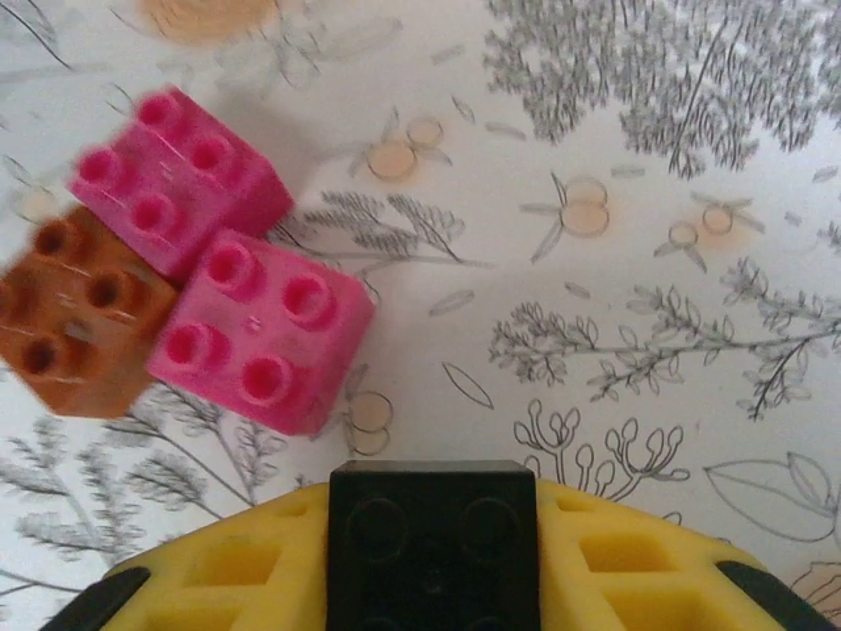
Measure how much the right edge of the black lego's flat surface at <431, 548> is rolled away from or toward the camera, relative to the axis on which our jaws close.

1 degree toward the camera

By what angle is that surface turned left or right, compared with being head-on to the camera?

0 degrees

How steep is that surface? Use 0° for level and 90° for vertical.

3 degrees

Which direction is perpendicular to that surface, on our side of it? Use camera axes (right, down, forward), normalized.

(-0.02, -0.19, -0.98)

